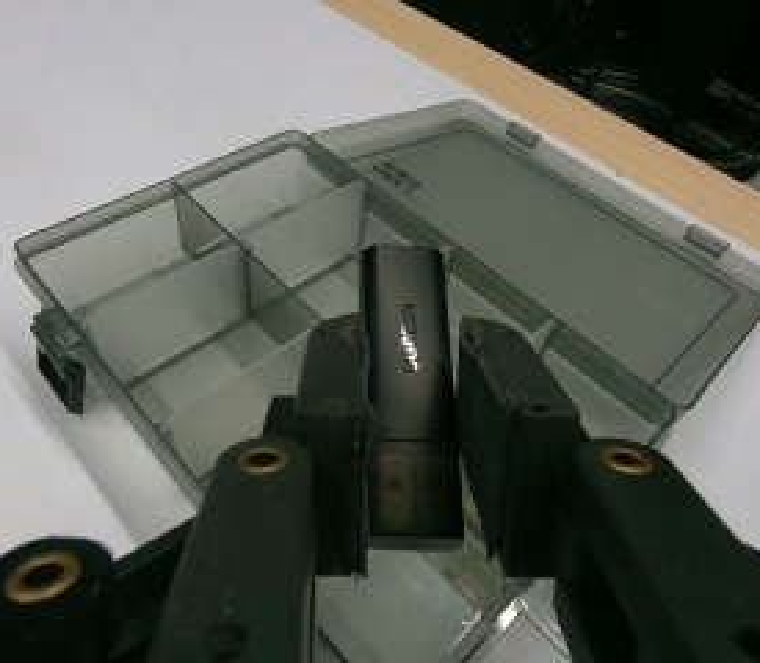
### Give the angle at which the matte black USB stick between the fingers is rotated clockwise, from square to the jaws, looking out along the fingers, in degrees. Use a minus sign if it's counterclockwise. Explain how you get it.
Ends: upper (405, 244); lower (420, 548)
Axis, lower to upper (right, down, forward): x=-0.02, y=-0.90, z=0.43
Fingers: x=-0.03, y=-0.31, z=0.95
Result: -1

